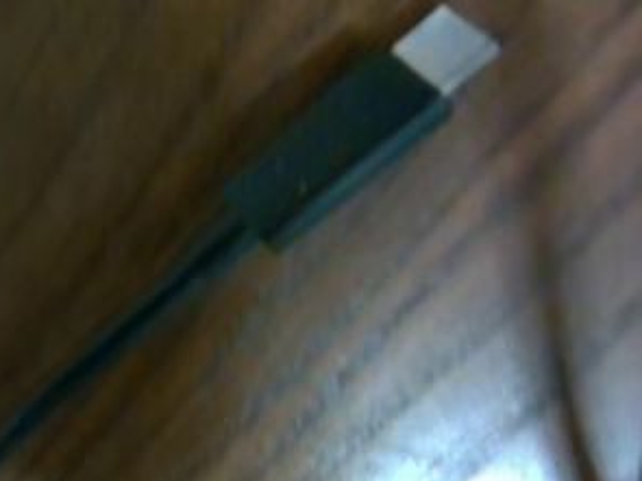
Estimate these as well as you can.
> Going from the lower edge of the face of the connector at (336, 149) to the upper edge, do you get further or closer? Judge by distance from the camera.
further
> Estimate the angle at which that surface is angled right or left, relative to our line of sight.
0 degrees
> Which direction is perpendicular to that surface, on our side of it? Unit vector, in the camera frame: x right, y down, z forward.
x=0.00, y=-0.11, z=-0.99
